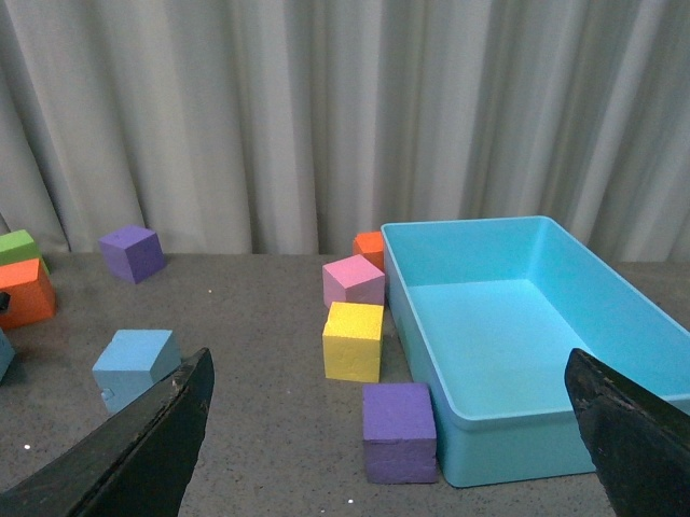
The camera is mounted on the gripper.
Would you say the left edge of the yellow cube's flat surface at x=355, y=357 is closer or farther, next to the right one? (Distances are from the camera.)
Farther
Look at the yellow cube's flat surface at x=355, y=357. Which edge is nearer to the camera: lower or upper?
The upper edge
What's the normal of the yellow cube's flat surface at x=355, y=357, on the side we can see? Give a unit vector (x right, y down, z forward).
[-0.16, 0.52, -0.84]
